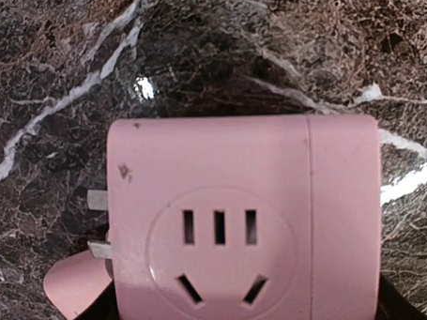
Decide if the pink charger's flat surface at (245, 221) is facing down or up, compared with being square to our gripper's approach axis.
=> up
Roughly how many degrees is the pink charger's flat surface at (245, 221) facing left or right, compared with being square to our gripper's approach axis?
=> left by 1 degree
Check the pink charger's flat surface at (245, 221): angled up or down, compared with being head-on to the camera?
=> down
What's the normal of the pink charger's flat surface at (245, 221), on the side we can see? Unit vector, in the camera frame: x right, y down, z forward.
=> x=-0.12, y=0.10, z=-0.99
